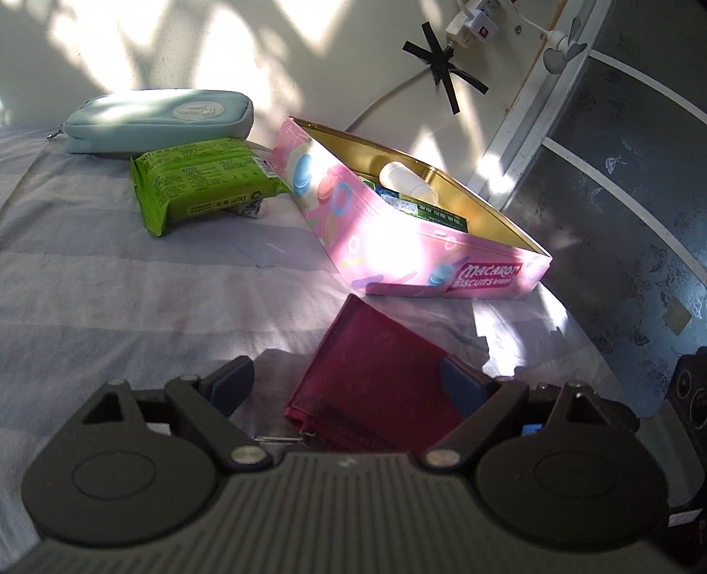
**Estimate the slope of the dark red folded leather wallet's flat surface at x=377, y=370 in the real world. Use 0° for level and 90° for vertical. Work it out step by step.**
Normal (right, down, forward): x=0.11, y=-0.22, z=-0.97
Up: x=0.41, y=-0.74, z=-0.53
Result: 43°

